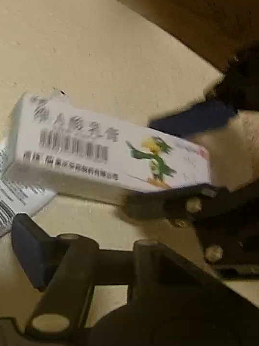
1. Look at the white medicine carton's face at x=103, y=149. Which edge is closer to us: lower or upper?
Lower
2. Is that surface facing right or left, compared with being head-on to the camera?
Right
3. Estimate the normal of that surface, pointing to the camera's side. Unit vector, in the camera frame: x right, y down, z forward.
x=0.47, y=-0.29, z=-0.84
